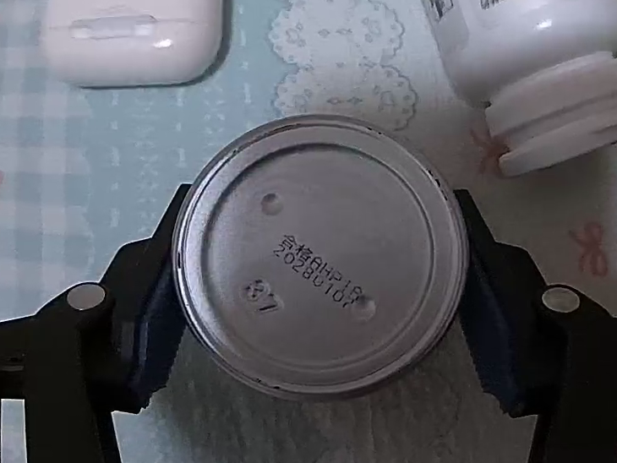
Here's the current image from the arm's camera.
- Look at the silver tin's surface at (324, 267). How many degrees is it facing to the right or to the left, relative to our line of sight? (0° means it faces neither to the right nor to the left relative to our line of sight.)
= 1° to the right.
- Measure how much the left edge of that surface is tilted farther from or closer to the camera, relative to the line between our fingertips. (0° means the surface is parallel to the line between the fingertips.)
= 1° closer to the camera.
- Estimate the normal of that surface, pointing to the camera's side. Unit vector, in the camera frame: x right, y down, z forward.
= (-0.01, -0.06, -1.00)
